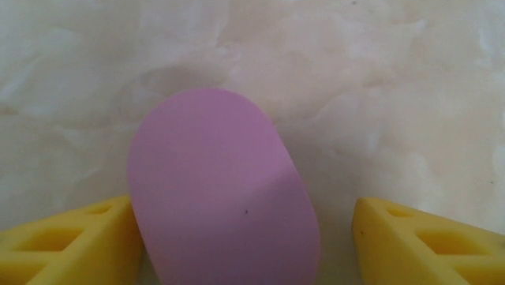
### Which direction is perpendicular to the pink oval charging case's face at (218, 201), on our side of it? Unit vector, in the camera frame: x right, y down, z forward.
[0.02, -0.12, -0.99]

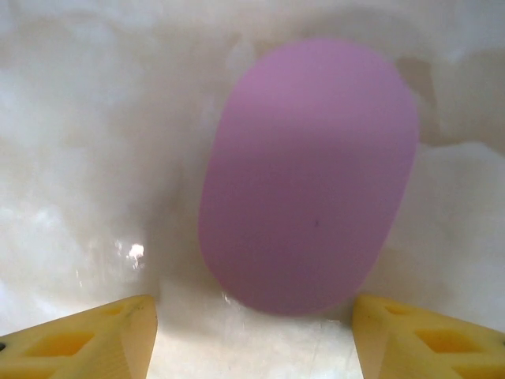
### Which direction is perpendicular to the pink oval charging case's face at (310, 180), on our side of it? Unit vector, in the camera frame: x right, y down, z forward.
[-0.09, 0.20, -0.98]

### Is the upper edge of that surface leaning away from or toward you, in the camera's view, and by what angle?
Toward by 10 degrees.

